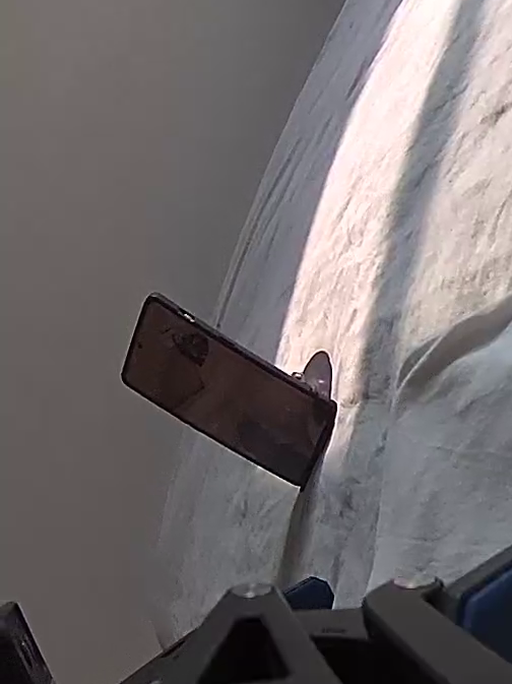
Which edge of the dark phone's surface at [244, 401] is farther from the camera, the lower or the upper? The lower edge.
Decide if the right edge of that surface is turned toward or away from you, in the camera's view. Toward me.
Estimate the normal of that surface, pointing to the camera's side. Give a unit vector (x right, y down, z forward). [-0.29, 0.38, -0.88]
